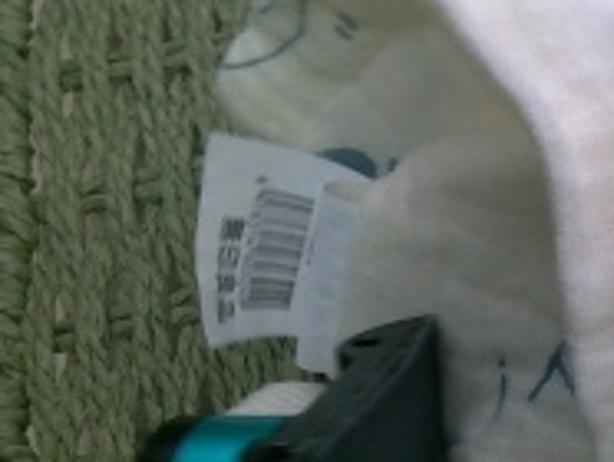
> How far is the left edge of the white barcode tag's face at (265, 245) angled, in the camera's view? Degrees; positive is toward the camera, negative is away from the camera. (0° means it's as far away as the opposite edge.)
-27
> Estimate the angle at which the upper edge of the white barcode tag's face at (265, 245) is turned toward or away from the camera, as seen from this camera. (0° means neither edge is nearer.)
16° away
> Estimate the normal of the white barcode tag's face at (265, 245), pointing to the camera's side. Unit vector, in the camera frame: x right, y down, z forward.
[-0.39, -0.27, -0.88]
